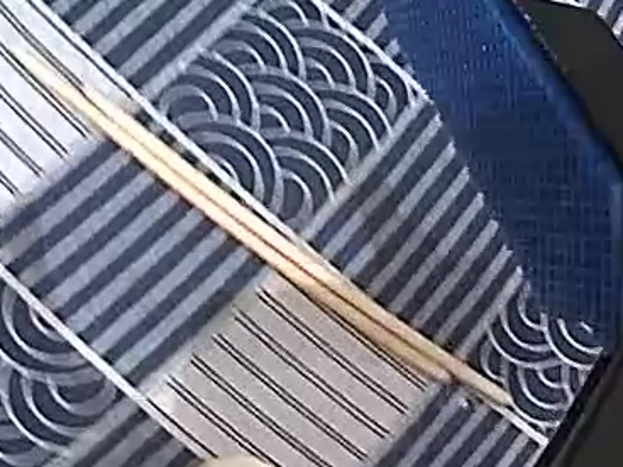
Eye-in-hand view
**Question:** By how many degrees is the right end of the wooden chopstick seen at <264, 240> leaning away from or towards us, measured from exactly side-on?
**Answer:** away by 12 deg

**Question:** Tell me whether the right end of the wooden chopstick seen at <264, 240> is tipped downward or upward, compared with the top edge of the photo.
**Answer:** down

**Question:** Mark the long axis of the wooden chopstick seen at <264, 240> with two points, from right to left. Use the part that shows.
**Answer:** <508, 413> and <26, 47>

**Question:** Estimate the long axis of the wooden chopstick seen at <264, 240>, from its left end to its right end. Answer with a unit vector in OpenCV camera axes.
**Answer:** x=0.76, y=0.62, z=0.21

